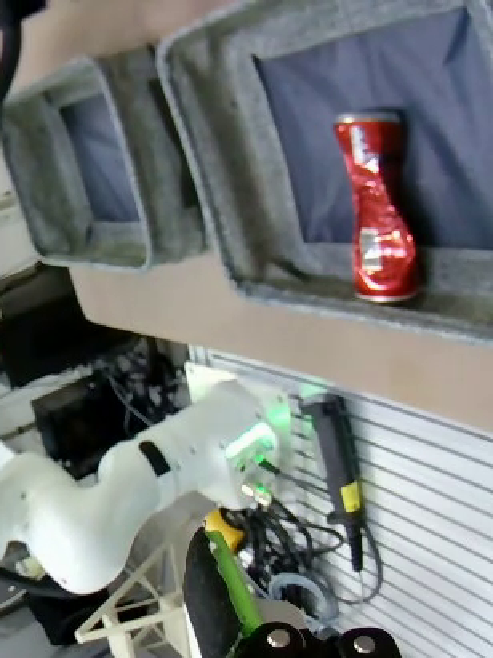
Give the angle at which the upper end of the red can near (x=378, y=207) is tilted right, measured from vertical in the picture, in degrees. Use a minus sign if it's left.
-6
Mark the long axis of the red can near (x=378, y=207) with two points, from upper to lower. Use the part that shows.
(x=365, y=113) and (x=385, y=301)
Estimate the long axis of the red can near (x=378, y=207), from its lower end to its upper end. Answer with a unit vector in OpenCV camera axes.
[-0.07, -0.97, -0.24]
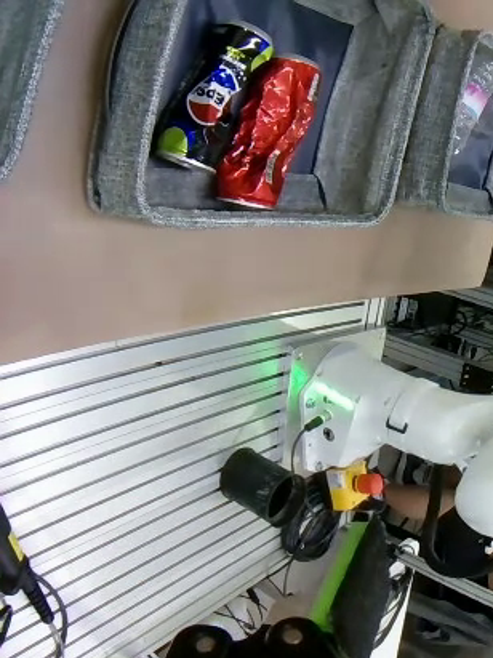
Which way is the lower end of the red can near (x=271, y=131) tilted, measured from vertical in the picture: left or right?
left
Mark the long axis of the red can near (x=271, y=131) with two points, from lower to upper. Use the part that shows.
(x=243, y=206) and (x=302, y=57)
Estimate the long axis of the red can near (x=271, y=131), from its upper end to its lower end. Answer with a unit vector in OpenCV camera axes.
[-0.27, 0.95, 0.19]
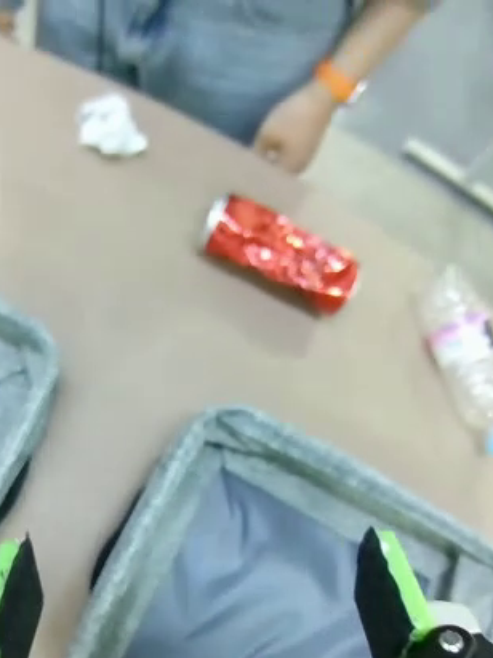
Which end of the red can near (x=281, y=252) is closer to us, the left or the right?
the left end
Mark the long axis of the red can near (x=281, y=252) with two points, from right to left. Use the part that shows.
(x=354, y=291) and (x=207, y=215)
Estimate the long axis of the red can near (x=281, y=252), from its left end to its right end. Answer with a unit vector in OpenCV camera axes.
[0.89, 0.44, 0.15]
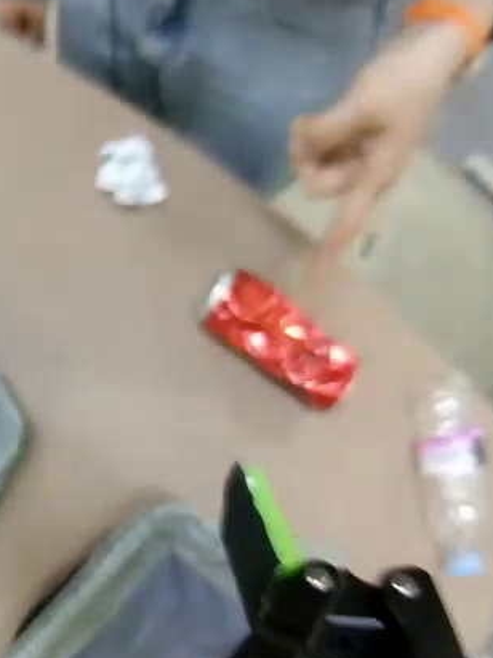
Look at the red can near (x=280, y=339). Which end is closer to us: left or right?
the left end
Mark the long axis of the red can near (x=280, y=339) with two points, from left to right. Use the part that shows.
(x=214, y=286) and (x=345, y=393)
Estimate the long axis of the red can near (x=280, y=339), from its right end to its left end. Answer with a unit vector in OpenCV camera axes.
[-0.78, -0.61, -0.09]
